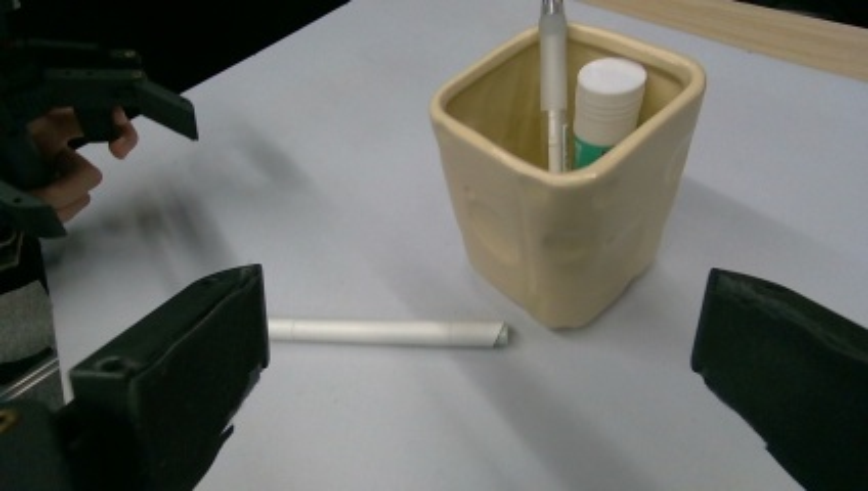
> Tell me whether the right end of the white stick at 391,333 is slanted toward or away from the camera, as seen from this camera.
toward
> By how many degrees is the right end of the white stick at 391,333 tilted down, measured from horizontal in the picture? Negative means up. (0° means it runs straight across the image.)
1
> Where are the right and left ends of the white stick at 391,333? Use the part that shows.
508,336 and 268,330
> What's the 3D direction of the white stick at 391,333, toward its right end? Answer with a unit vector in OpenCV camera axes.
[0.96, -0.03, -0.28]
